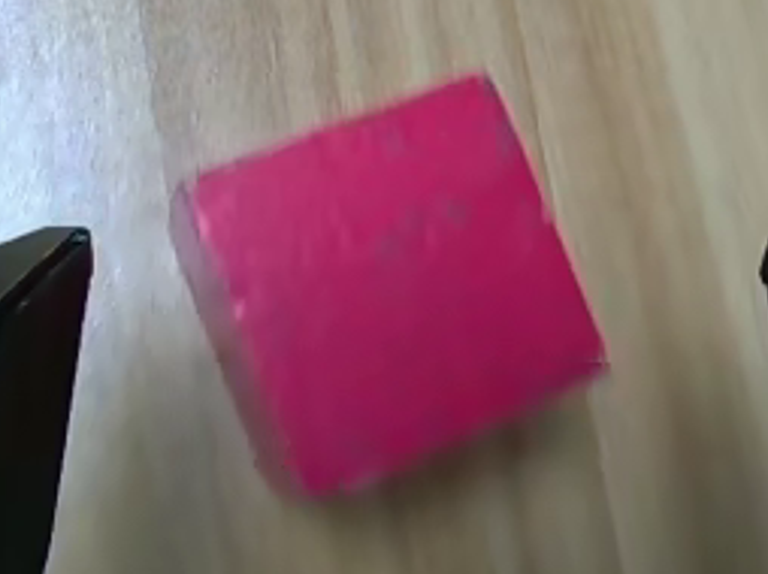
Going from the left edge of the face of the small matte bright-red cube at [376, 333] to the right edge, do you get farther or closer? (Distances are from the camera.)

Farther

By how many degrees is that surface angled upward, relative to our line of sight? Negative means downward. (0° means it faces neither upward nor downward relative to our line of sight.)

2

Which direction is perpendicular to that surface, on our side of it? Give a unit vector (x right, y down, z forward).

x=0.17, y=-0.06, z=-0.98

